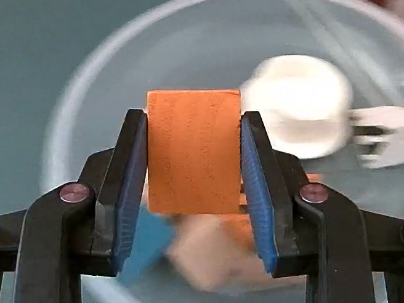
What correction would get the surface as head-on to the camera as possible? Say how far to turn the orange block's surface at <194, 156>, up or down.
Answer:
Turn it 11° up.
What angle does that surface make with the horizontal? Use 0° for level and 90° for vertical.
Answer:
40°.
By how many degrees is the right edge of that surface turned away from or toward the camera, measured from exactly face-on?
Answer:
4° toward the camera.
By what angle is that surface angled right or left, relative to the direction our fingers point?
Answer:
5° left.
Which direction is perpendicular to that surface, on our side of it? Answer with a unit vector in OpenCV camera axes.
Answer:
(-0.05, 0.18, -0.98)
